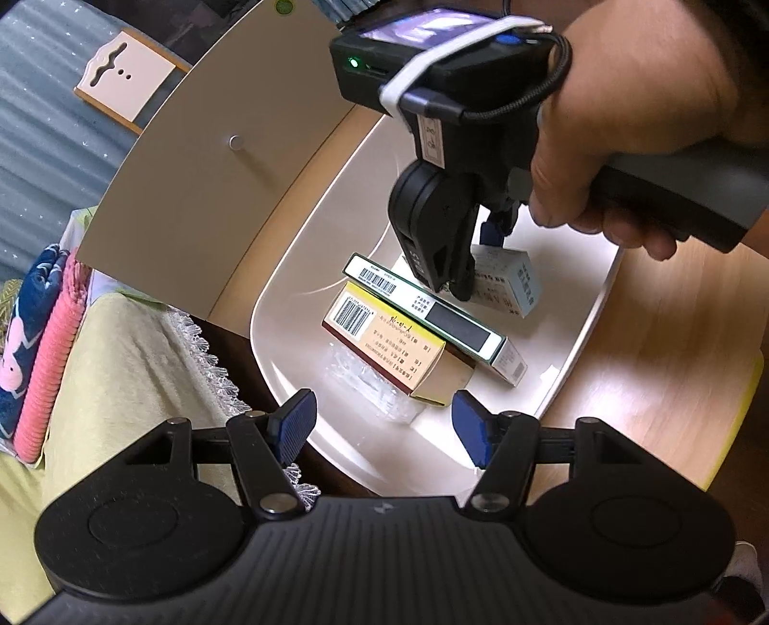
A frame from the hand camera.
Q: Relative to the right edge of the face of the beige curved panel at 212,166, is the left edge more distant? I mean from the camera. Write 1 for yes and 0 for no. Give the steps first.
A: Normal (right, down, forward): x=0.62, y=0.41, z=-0.67
Result: 0
